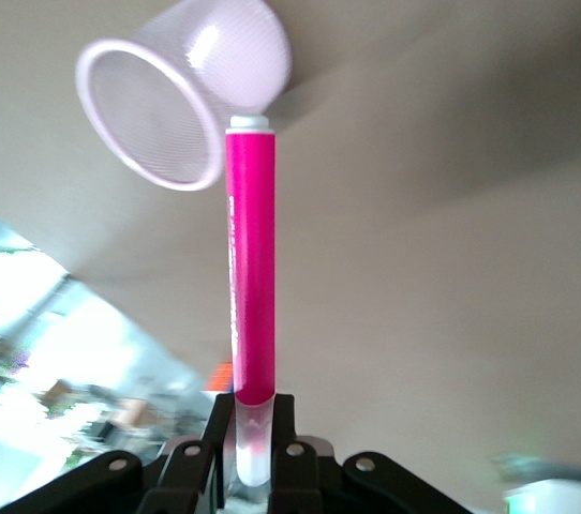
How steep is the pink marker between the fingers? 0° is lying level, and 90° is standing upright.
31 deg
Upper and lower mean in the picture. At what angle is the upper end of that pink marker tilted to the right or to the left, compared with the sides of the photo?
Left by 1 deg
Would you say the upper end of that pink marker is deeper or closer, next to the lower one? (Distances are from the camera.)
Closer
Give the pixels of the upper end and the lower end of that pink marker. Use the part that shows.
249,116 and 255,485
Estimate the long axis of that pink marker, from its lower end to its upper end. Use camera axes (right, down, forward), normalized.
[0.01, -0.95, -0.30]
